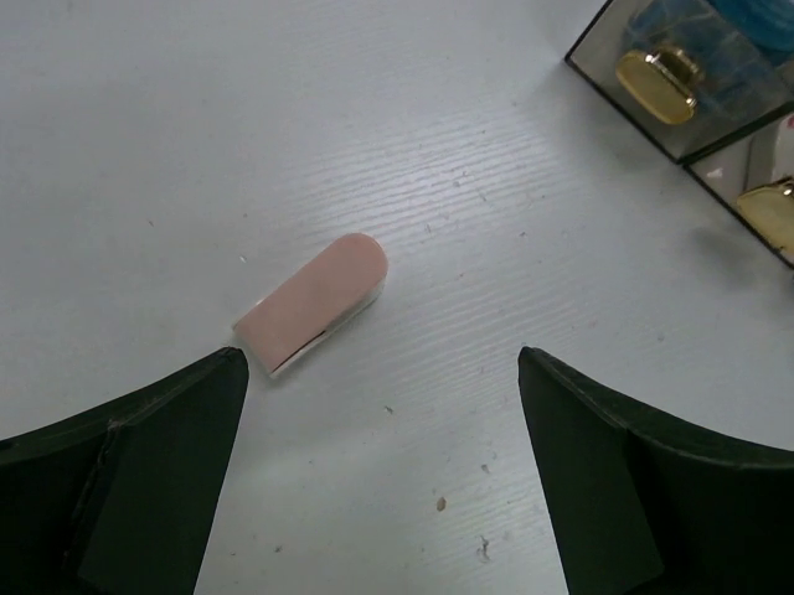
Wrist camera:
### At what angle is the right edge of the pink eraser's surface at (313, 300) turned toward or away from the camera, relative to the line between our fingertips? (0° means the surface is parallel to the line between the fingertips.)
5° toward

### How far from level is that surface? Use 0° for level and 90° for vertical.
14°

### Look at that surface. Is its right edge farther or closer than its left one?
closer

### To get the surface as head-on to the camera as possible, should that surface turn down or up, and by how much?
0°

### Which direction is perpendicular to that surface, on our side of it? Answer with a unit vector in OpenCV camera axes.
[-0.10, -0.01, -1.00]

